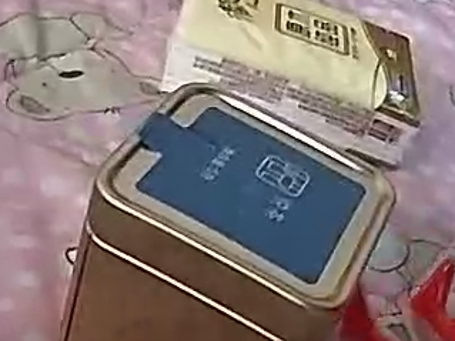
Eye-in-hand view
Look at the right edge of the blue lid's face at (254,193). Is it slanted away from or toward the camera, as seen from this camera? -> Away
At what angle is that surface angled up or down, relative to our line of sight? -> Up by 50 deg
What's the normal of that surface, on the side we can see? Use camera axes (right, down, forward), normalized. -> (0.29, -0.74, -0.60)
